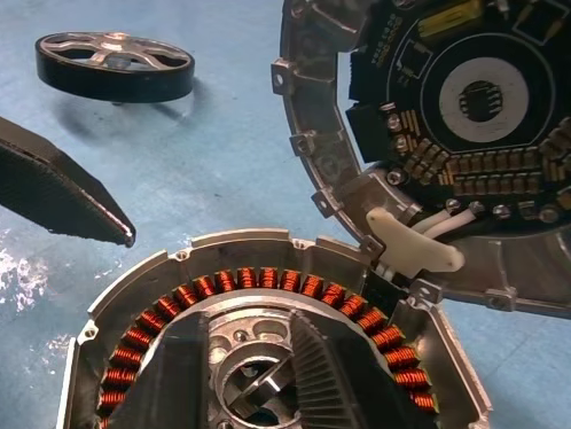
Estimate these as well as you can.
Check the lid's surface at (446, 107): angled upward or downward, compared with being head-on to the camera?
down
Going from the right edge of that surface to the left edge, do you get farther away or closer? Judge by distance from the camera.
farther away
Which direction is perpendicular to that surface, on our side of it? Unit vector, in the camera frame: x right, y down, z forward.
x=-0.64, y=0.48, z=-0.61
